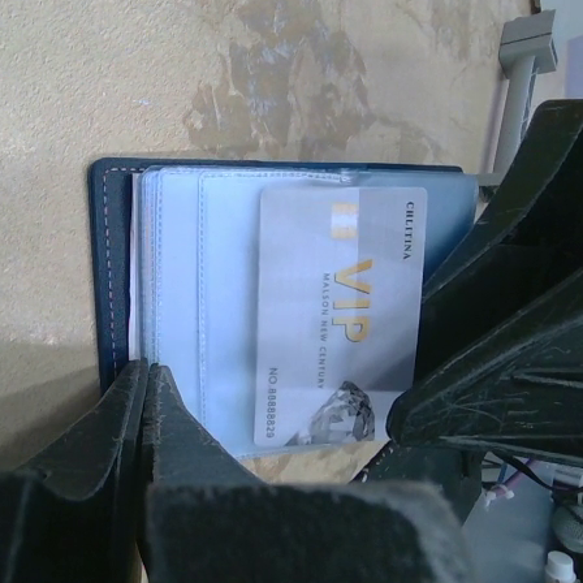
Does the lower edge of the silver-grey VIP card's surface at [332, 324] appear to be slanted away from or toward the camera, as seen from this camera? away from the camera
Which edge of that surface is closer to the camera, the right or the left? the left edge
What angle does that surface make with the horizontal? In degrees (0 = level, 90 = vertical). 36 degrees
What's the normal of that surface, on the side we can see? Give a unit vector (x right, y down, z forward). x=0.35, y=0.14, z=-0.93
